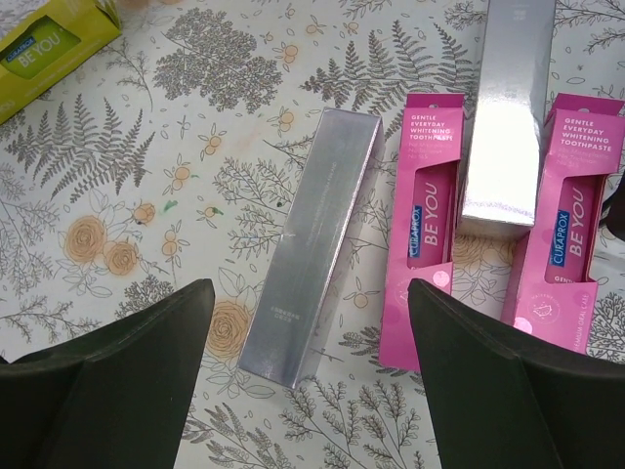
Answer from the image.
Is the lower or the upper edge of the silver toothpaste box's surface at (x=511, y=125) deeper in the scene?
the upper edge
